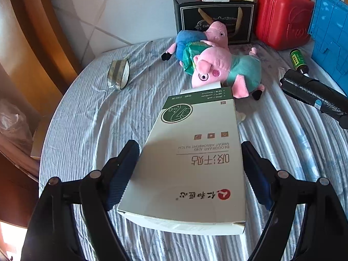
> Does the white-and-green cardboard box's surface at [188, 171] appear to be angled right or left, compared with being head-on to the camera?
left
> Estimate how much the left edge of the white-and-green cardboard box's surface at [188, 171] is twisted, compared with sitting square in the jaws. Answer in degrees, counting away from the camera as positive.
16
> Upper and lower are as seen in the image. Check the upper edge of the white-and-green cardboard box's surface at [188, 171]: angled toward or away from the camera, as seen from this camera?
away from the camera
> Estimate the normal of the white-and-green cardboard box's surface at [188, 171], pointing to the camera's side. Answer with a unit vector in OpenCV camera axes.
(-0.30, -0.73, -0.61)
